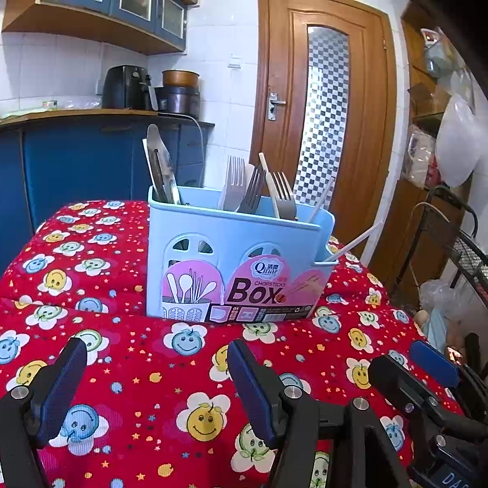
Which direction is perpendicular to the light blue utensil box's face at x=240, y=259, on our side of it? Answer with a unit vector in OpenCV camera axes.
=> x=0.28, y=0.45, z=-0.85
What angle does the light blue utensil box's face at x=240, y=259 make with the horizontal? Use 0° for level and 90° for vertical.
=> 88 degrees.
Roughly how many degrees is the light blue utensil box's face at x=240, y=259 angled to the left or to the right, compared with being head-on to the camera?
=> 18 degrees to the right.
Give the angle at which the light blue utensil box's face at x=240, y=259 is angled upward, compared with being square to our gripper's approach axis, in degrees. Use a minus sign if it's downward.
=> -19
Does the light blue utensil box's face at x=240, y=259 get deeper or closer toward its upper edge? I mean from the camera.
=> Closer.
